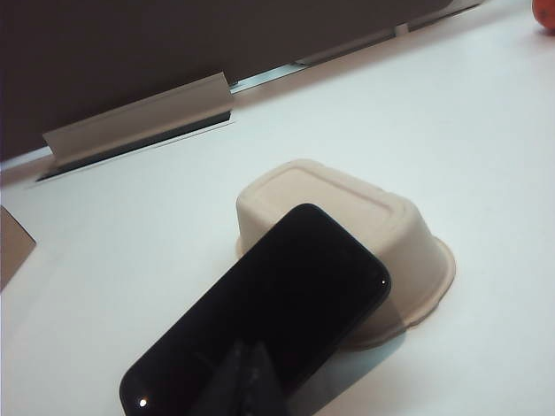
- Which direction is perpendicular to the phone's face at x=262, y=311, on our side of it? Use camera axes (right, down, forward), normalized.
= (-0.41, -0.46, -0.79)
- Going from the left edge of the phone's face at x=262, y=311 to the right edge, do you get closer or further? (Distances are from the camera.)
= closer
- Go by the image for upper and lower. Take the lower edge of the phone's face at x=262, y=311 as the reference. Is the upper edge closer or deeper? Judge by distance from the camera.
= deeper
